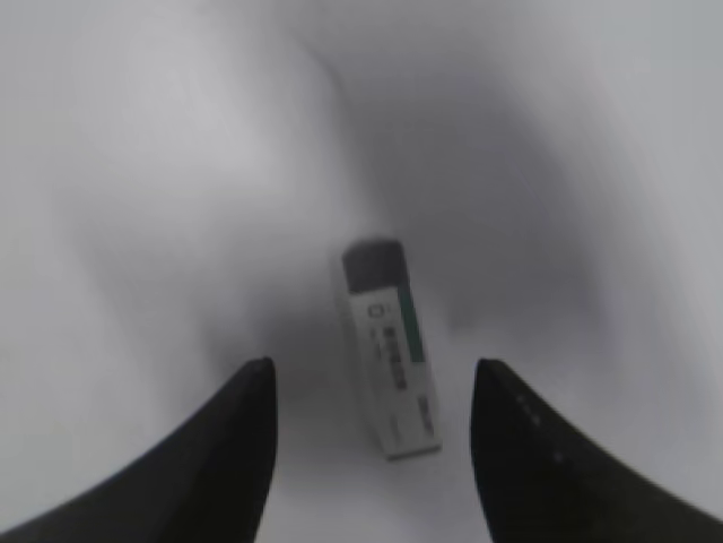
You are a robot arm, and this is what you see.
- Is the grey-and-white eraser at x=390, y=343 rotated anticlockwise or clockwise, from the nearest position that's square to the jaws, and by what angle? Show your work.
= Ends: upper x=369, y=240; lower x=413, y=454
Axis, lower to upper (right, down, forward): [-0.20, -0.93, -0.31]
Fingers: [0.01, -0.39, 0.92]
Result: 12 degrees anticlockwise
